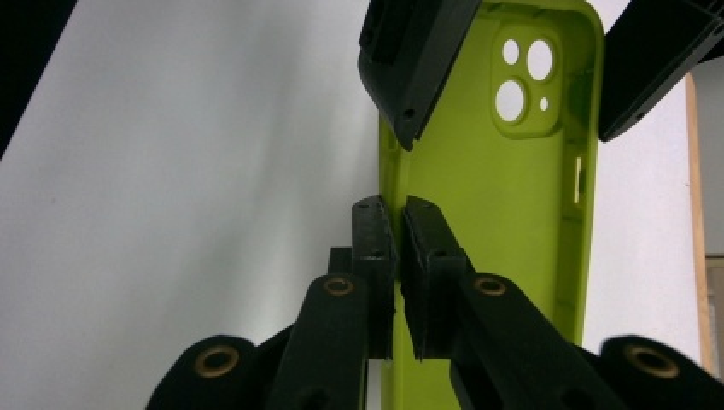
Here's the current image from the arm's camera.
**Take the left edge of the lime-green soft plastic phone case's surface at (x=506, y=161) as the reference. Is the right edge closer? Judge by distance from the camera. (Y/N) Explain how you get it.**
Normal (right, down, forward): x=0.18, y=0.21, z=-0.96
Result: N

